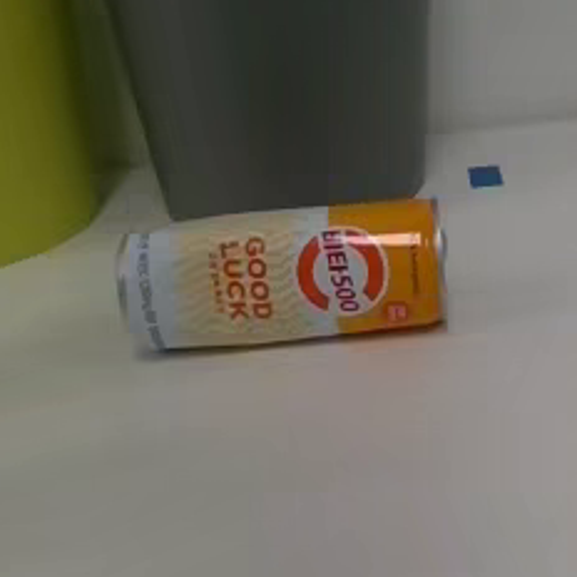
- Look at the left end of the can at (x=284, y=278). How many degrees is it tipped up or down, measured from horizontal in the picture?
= 7° down
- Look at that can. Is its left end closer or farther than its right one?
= farther
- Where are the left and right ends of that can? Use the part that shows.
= (x=119, y=298) and (x=445, y=258)
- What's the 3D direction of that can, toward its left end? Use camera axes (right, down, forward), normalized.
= x=-0.98, y=0.12, z=0.14
